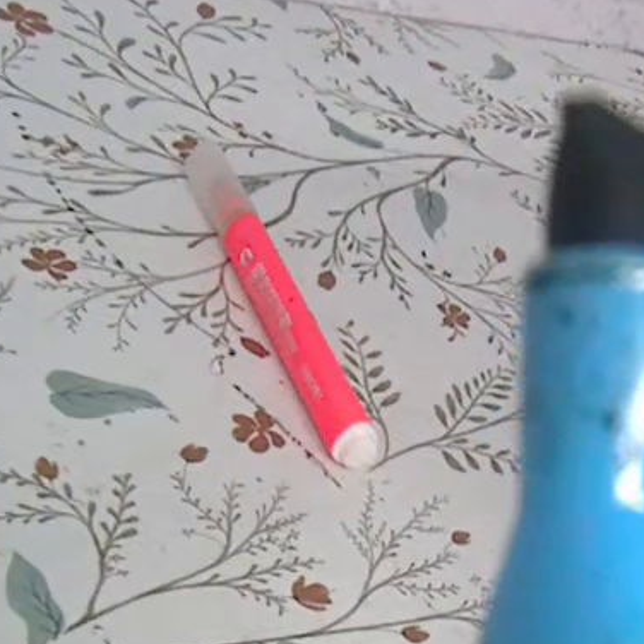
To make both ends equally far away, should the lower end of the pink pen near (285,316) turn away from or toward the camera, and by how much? turn it away from the camera by 45°
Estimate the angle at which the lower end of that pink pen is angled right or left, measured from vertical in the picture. right by 28°
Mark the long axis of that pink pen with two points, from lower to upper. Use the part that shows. (365,468) and (194,145)
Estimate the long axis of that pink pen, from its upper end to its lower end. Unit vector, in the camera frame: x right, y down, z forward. [0.36, 0.63, -0.69]
